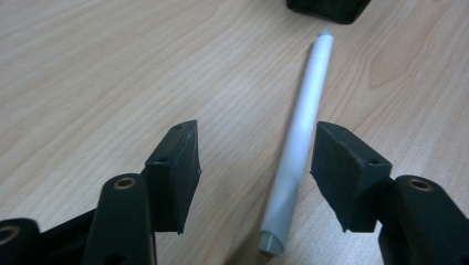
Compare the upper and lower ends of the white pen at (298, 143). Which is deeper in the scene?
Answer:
Upper.
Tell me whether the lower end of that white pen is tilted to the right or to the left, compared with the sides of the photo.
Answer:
Left.
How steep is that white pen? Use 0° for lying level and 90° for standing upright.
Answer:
0°.
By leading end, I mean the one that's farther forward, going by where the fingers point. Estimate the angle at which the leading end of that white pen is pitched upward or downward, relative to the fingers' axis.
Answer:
Up by 44°.
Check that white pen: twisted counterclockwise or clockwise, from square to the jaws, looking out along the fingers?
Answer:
CW.
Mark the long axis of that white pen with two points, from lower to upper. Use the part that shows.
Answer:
(269, 253) and (326, 32)
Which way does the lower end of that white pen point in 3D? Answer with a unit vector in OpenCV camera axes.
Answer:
(-0.33, 0.83, -0.45)
